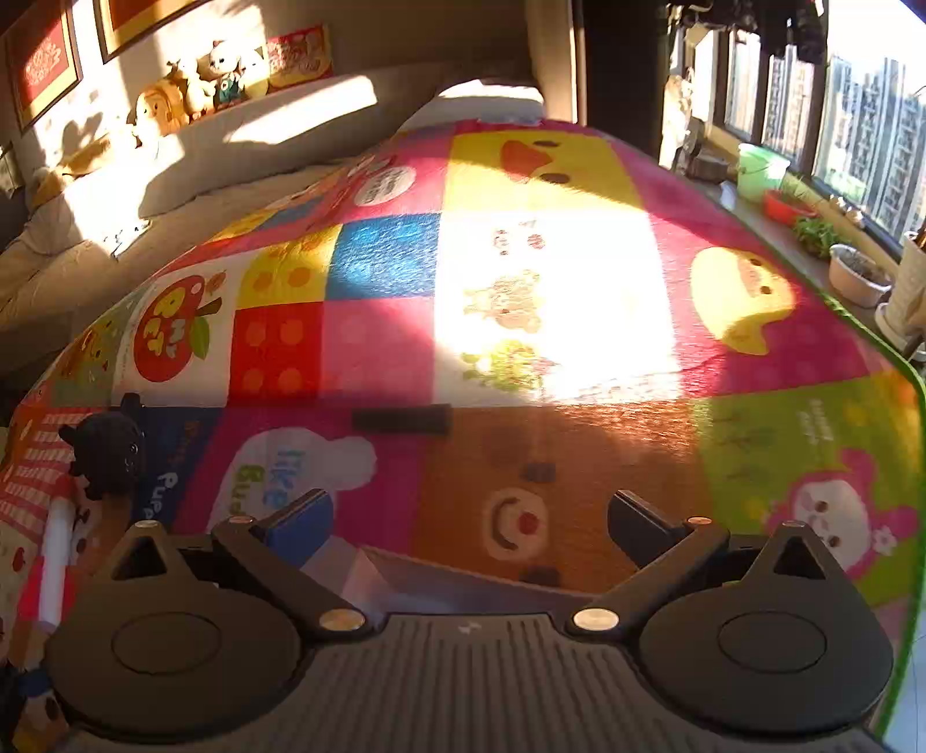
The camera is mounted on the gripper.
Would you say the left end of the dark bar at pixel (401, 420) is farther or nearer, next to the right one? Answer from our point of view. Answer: farther
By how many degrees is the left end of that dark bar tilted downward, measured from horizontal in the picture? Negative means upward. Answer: 0
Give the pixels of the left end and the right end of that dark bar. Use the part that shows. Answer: (349, 420) and (452, 420)
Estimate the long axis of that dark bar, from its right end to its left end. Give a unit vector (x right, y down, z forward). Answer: (-0.99, 0.02, 0.12)
